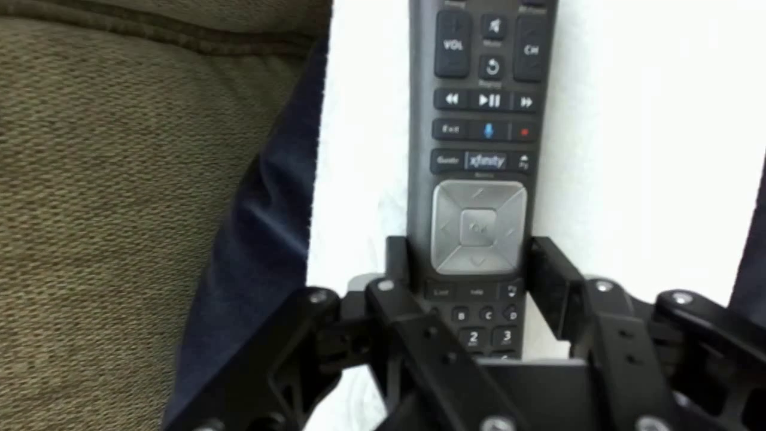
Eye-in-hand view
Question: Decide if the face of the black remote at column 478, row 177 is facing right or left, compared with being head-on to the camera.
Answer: right

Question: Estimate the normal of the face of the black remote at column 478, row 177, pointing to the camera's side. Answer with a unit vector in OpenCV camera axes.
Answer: [0.12, 0.20, -0.97]

